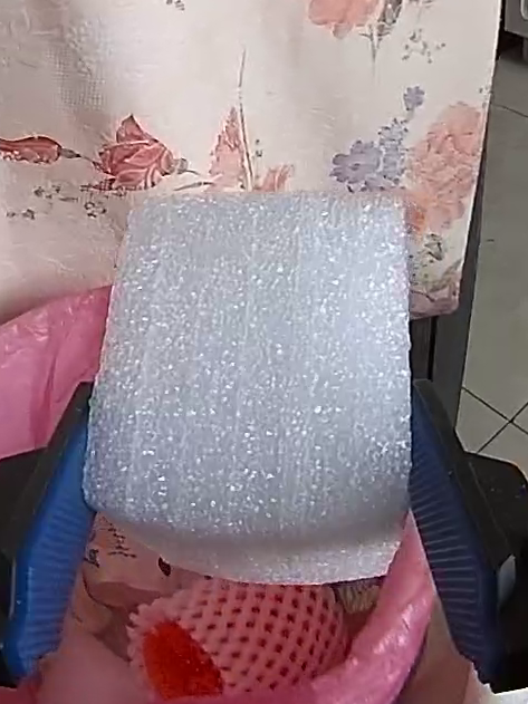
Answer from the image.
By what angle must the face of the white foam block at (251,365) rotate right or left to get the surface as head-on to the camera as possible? turn it right by 11 degrees
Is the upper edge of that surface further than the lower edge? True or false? true
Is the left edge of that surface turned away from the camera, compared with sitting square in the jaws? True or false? true
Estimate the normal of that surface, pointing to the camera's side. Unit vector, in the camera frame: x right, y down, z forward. [-0.16, -0.36, -0.92]
